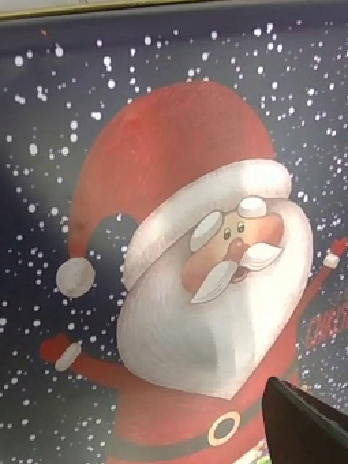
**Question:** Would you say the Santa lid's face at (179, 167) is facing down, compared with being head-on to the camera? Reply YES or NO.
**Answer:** YES

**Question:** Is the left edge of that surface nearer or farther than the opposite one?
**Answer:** nearer

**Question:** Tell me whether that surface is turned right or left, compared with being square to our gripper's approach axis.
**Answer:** right

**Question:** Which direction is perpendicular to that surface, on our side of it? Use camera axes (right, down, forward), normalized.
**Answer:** [0.63, 0.30, -0.72]

